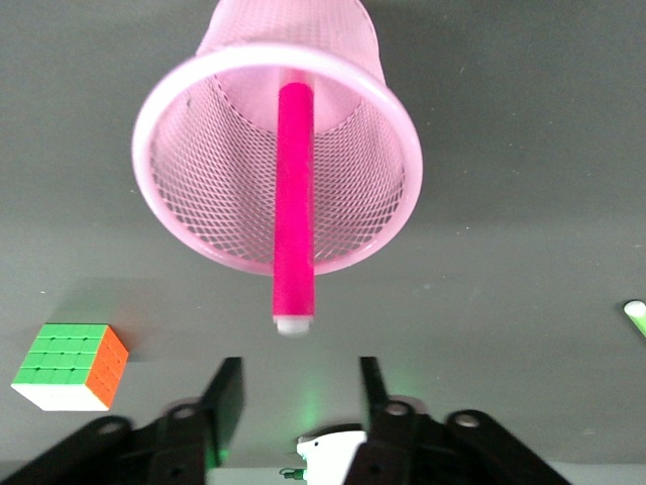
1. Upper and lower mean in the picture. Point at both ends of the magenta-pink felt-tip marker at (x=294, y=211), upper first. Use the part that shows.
(x=295, y=82) and (x=293, y=333)
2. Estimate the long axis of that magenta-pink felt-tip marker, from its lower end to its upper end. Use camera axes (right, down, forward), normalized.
x=0.00, y=-0.99, z=0.13
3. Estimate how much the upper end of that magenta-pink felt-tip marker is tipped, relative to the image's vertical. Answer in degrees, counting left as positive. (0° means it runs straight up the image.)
0
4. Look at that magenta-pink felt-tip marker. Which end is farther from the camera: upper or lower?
upper
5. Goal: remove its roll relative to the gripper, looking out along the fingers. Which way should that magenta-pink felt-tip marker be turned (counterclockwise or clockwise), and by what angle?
turn it 1° counterclockwise
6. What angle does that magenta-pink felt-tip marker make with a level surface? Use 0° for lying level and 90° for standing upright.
55°
